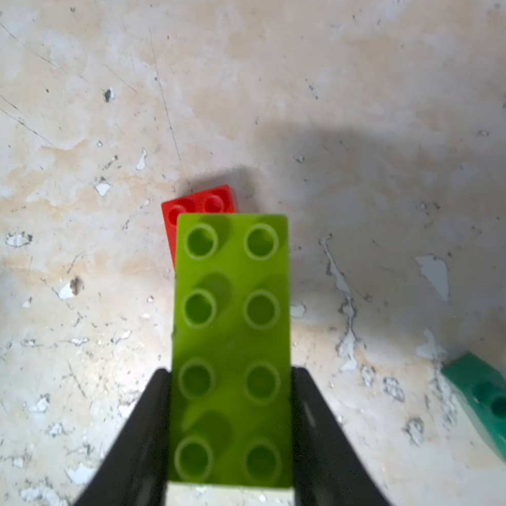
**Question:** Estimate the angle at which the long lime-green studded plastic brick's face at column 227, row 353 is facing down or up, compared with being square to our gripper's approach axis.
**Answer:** up by 41 deg

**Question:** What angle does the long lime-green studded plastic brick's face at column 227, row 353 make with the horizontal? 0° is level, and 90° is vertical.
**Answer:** 10 deg

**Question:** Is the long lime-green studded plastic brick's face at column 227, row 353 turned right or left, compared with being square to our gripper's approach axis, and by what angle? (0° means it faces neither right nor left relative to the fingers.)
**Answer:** left by 5 deg

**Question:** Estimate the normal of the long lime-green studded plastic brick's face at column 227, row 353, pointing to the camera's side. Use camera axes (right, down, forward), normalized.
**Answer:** [0.02, -0.08, -1.00]

